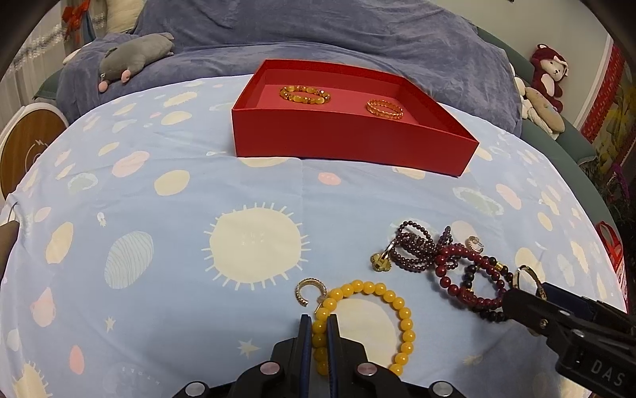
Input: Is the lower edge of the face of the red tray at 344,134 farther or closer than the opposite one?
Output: Farther.
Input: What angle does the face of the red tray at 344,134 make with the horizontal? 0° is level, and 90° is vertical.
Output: 89 degrees.
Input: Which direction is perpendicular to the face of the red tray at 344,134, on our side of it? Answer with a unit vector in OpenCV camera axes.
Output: [0.07, 0.70, -0.71]
